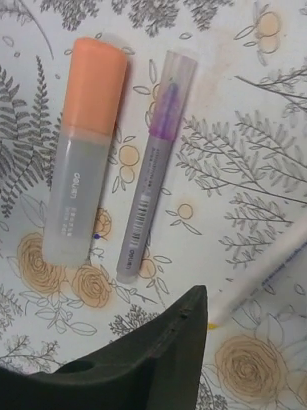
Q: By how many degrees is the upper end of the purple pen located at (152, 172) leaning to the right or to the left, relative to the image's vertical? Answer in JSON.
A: {"direction": "right", "degrees": 14}
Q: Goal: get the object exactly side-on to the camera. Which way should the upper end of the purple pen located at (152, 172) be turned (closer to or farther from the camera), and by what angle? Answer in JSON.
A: {"turn": "farther", "degrees": 14}
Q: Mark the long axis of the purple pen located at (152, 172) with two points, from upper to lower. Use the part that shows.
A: (182, 55) and (124, 282)
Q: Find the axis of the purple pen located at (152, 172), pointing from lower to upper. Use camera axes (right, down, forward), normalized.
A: [0.24, -0.92, -0.30]
